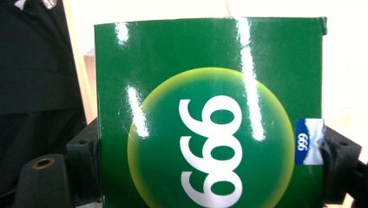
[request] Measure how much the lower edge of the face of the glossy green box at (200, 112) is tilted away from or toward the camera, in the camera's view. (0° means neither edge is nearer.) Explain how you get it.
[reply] Normal (right, down, forward): [-0.03, 0.07, -1.00]
Result: Away from the camera by 7°.
